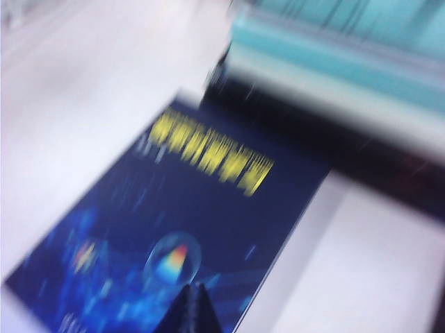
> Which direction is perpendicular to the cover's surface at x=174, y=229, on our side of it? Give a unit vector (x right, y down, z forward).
[-0.12, -0.48, -0.87]
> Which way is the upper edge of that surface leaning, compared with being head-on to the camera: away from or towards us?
Away from us
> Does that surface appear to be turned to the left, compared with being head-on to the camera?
Yep
